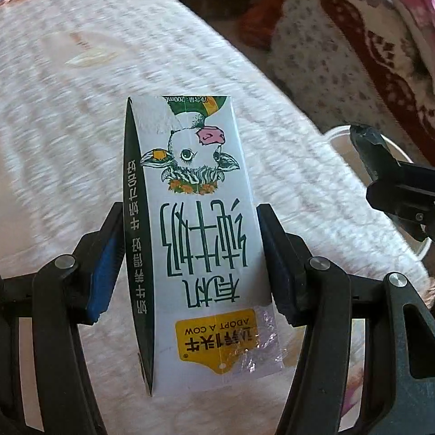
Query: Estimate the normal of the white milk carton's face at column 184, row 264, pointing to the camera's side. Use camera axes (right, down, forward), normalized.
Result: x=0.25, y=-0.22, z=-0.94
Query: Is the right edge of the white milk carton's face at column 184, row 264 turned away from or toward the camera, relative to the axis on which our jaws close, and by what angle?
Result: away from the camera by 9 degrees
